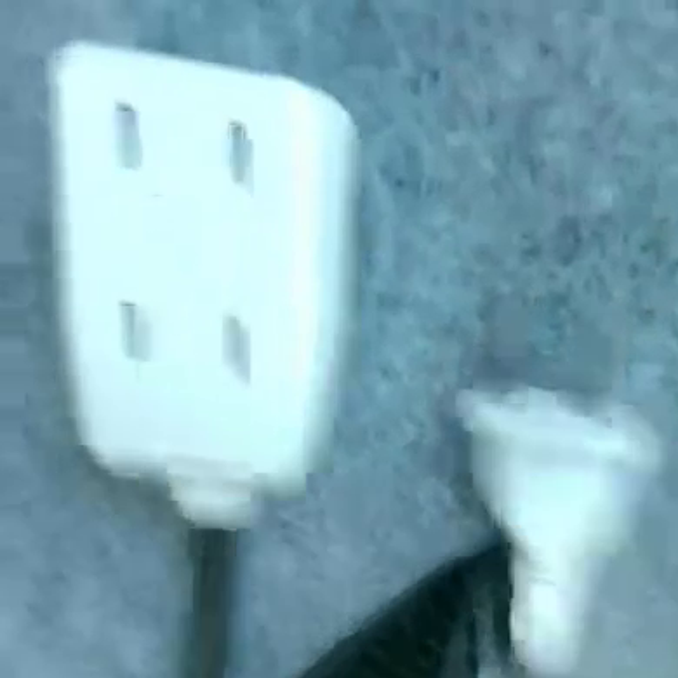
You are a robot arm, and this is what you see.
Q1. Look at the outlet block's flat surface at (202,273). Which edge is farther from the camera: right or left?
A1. Left.

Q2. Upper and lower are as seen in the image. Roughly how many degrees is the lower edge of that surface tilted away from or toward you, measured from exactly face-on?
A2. 5° away.

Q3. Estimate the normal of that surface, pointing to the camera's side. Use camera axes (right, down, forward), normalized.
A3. x=-0.24, y=0.15, z=-0.96

